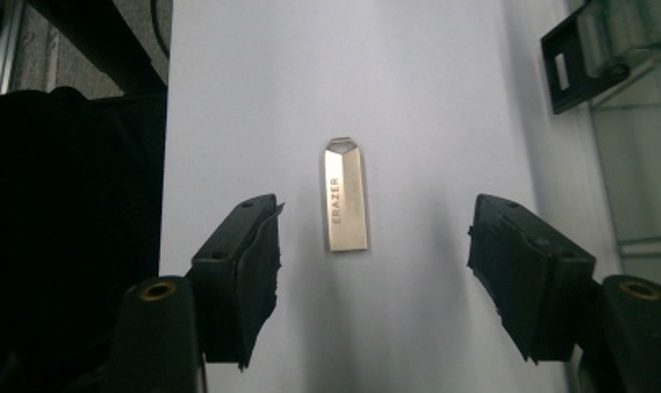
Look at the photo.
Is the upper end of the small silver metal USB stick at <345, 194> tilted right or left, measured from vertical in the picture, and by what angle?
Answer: left by 3°
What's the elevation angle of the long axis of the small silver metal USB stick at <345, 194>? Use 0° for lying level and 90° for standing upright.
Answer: 0°
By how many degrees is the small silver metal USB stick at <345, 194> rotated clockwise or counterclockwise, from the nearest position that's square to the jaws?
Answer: counterclockwise by 3°
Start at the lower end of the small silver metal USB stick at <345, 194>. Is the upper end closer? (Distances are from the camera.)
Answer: no
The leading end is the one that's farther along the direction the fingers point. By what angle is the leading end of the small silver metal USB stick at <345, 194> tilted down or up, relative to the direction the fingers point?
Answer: up by 62°
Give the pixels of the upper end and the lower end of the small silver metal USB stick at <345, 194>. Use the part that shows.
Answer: <342, 138> and <348, 250>
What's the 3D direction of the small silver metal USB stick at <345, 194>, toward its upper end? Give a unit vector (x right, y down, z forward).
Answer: [-0.04, -0.98, 0.19]
